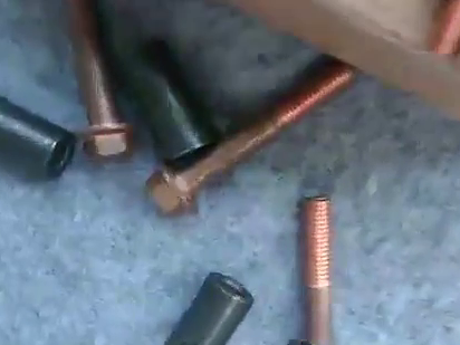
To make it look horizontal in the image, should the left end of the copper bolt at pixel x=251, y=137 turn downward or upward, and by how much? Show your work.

Ends: left x=156, y=204; right x=352, y=65
Result: turn it up by 35°

